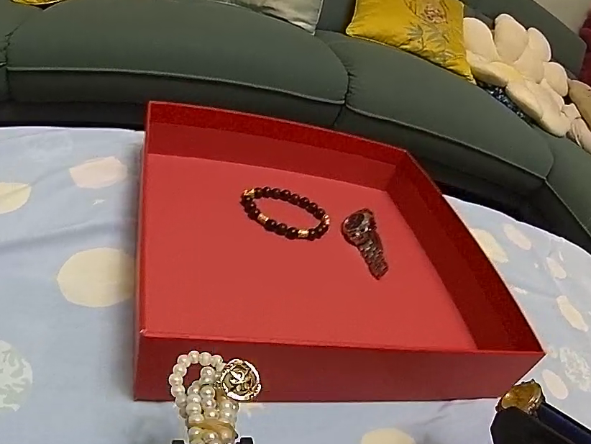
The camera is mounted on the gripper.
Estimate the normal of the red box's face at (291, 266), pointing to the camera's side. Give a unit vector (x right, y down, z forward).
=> x=0.32, y=-0.78, z=-0.54
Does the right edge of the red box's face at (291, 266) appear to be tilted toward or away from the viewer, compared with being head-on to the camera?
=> away from the viewer
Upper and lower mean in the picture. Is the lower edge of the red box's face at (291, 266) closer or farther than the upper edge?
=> closer
